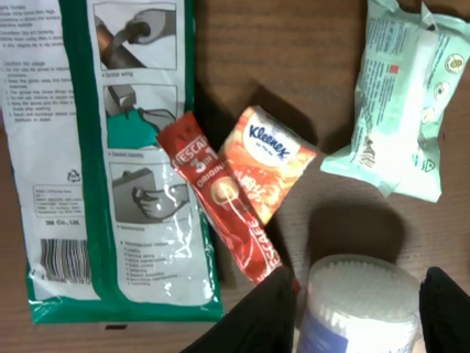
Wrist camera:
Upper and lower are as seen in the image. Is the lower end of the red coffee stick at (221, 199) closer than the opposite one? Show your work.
Ends: lower (268, 275); upper (172, 120)
Axis, upper to lower (right, down, forward): (0.46, 0.83, 0.31)
Result: No.

